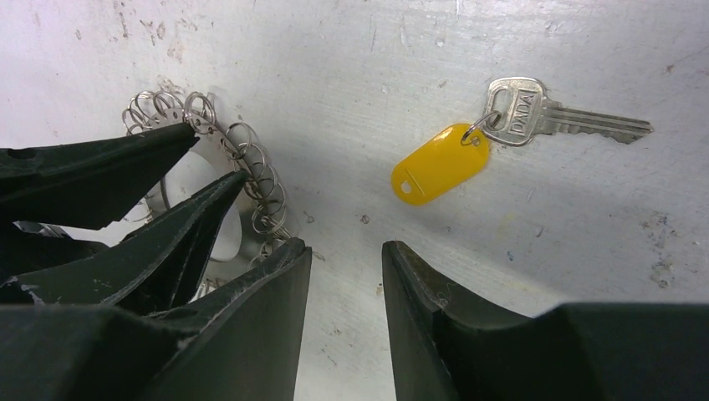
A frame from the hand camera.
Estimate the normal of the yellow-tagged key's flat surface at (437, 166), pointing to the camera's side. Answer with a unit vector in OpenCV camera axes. [-0.54, 0.33, -0.78]
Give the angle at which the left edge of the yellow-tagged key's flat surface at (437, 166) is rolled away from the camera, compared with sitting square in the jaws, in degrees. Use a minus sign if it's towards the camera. 33
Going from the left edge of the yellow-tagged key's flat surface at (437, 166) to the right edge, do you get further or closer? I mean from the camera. Closer
